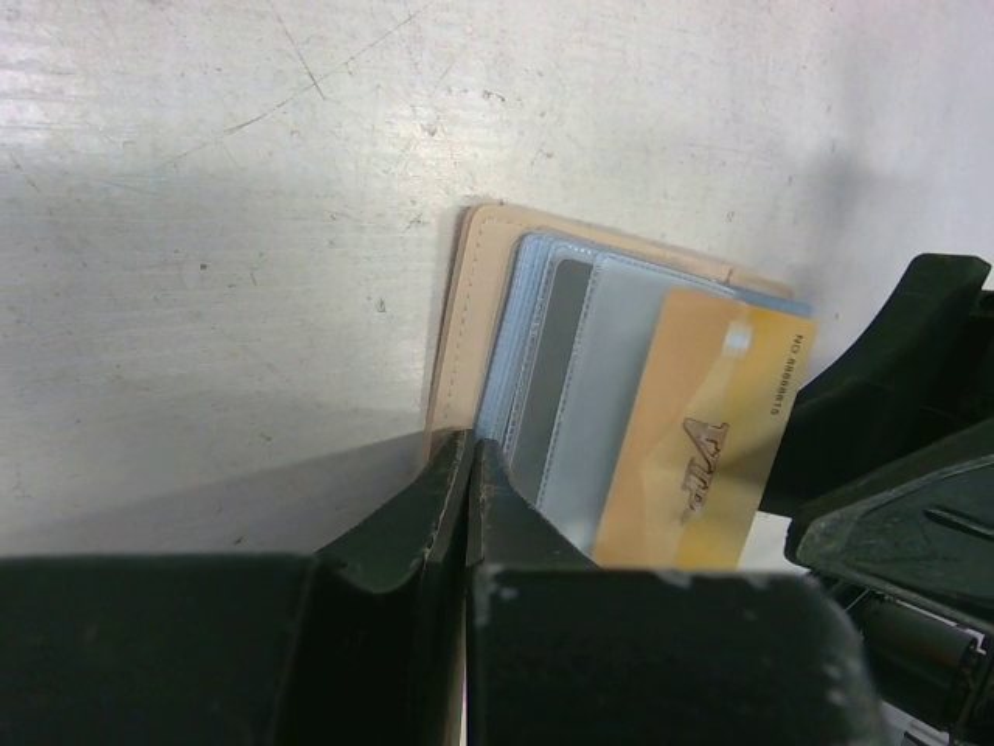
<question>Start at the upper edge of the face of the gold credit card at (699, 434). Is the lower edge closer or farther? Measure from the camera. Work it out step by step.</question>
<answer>Normal (right, down, forward): [0.23, 0.24, -0.94]
Result: Farther.</answer>
